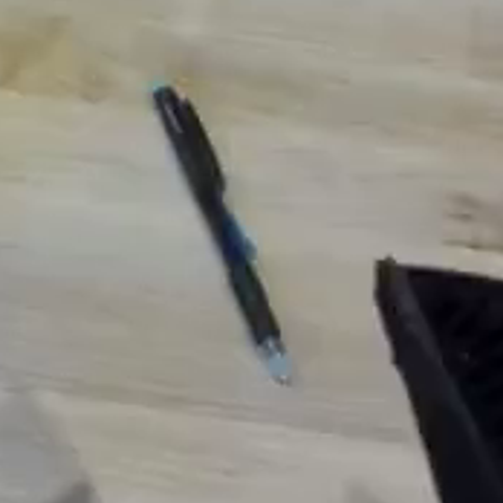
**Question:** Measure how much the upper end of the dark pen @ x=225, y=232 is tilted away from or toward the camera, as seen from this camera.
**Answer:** 21° away

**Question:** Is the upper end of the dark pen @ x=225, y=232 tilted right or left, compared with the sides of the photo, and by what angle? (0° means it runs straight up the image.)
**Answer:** 22° left

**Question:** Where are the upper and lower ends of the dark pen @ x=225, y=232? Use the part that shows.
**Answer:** x=166, y=84 and x=285, y=383

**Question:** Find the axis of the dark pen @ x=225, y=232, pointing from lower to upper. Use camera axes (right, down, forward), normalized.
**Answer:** (-0.35, -0.88, 0.33)

